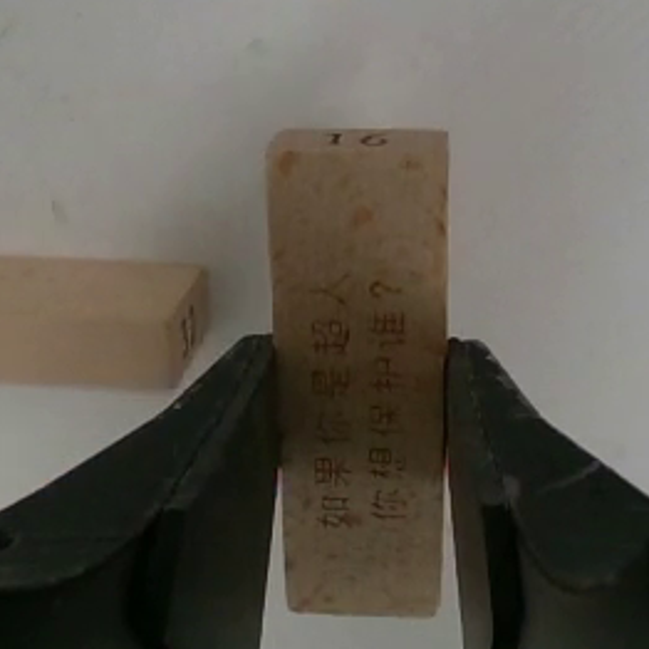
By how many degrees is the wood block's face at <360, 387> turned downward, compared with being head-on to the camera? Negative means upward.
30

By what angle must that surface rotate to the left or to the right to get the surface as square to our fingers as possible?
Turn it right by 2 degrees

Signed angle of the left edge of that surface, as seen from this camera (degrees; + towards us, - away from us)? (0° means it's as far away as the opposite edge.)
-5

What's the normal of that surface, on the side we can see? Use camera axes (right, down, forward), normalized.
x=-0.10, y=0.44, z=-0.89

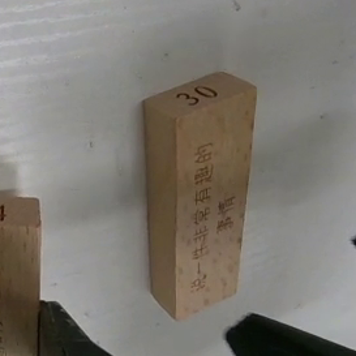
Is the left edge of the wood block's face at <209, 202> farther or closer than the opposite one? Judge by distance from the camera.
Closer

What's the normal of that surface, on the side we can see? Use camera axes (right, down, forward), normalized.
x=0.57, y=0.45, z=-0.69

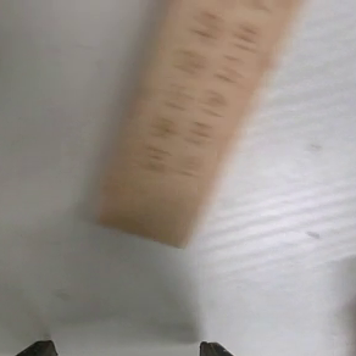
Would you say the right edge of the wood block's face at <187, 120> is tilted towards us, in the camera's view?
No

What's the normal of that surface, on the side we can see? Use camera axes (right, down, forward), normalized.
x=0.14, y=0.32, z=-0.94

